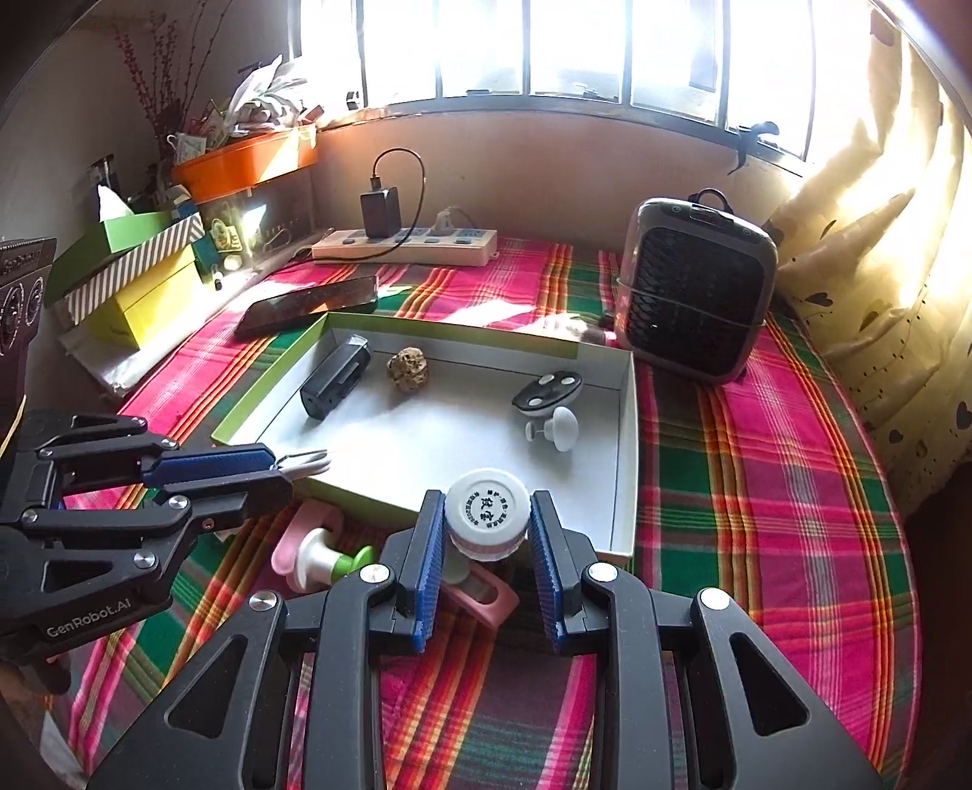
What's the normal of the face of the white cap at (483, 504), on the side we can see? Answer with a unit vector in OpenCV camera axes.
x=0.00, y=-0.60, z=-0.80
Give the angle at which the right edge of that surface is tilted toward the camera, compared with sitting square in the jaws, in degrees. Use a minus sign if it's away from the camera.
1
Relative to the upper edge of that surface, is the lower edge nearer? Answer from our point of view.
yes
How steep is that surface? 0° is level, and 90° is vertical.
10°
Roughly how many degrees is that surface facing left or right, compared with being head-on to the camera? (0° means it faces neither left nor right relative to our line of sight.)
1° left
